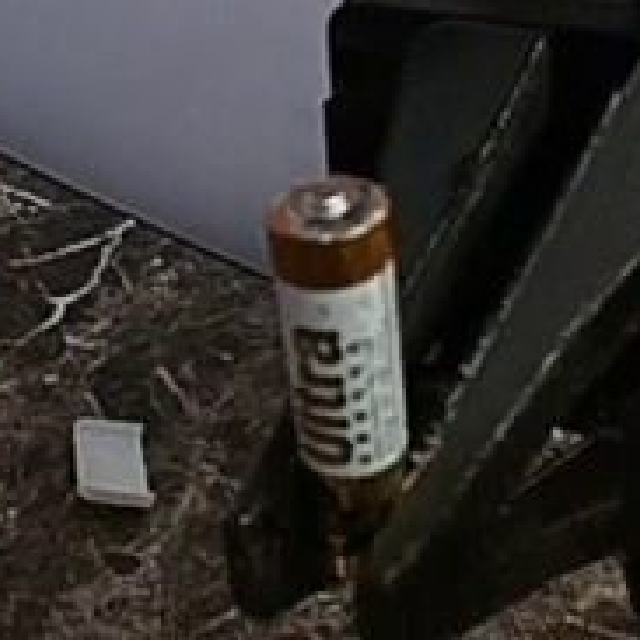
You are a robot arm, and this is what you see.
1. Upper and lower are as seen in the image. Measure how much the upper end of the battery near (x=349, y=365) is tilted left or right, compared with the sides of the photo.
left by 6°
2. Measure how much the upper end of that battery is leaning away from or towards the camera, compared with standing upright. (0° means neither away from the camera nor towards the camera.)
towards by 12°
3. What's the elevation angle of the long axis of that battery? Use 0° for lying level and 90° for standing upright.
69°
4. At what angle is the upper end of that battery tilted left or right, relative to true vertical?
left by 18°
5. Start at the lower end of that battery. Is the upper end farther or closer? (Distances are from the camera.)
closer
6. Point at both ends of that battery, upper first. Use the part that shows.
(x=327, y=179) and (x=369, y=551)
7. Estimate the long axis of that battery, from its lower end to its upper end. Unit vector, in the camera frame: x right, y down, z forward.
[-0.10, -0.77, -0.63]
